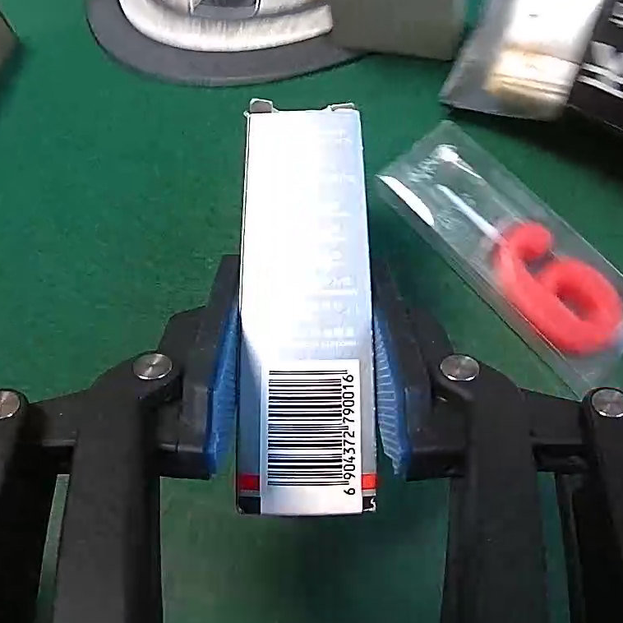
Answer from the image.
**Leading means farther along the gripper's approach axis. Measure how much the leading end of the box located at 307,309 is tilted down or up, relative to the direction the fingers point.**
up by 45 deg

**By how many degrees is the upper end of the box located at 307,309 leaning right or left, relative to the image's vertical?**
0 deg

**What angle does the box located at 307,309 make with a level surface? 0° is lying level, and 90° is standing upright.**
5 deg

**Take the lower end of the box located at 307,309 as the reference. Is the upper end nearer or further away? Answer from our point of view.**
further away

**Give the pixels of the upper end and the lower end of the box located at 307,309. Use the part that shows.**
308,100 and 304,515

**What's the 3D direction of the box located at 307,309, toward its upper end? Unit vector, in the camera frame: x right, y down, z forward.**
x=0.00, y=-0.98, z=0.18

